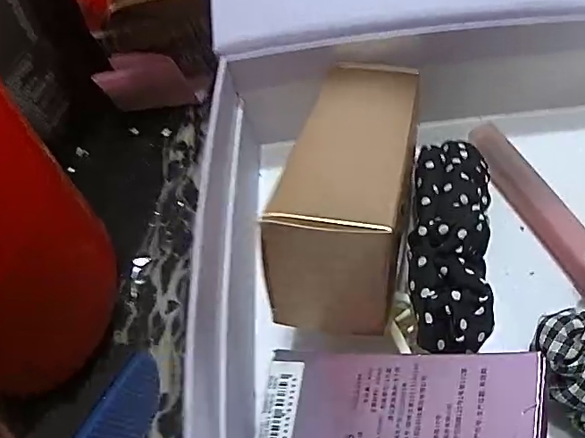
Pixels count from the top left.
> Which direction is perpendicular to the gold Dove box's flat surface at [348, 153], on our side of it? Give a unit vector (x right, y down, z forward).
[-0.04, -0.77, -0.64]
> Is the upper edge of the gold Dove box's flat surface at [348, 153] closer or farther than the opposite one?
farther
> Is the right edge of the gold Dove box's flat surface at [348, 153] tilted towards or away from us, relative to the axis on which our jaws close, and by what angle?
away by 2 degrees
